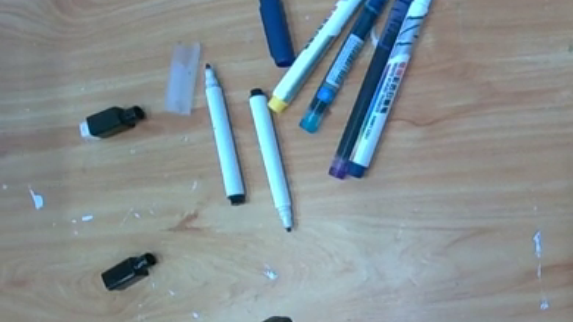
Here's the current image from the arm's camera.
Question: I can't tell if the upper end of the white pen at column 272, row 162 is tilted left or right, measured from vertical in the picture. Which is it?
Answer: Left

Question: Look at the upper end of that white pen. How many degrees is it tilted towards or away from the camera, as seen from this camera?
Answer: 14 degrees away

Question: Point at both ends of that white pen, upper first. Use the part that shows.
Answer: column 255, row 89 and column 289, row 231

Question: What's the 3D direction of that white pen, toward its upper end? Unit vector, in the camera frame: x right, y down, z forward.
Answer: [-0.21, -0.95, 0.23]

